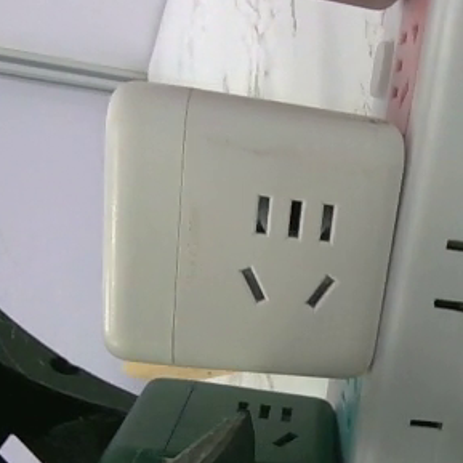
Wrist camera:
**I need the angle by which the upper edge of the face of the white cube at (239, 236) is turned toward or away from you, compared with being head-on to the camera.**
Toward by 7 degrees.

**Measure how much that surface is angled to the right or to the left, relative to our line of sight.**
Left by 4 degrees.

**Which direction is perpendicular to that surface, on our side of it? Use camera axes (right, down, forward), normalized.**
(-0.08, 0.12, -0.99)

